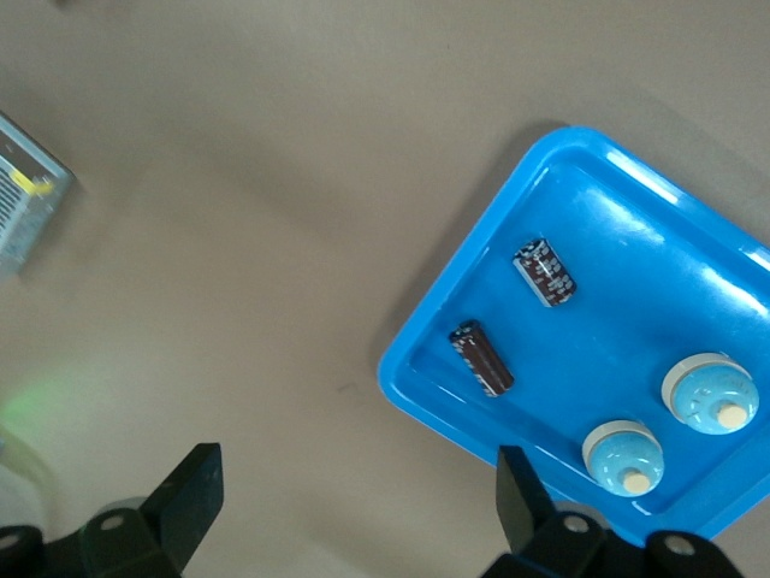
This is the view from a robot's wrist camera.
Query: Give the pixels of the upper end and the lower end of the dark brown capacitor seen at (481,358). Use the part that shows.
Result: (459,325) and (503,392)
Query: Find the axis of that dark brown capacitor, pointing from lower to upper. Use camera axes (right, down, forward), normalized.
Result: (-0.57, -0.81, -0.15)
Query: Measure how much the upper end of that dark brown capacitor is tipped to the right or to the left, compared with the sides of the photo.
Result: Left by 34°.
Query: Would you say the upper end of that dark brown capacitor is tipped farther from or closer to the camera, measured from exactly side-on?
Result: Closer.
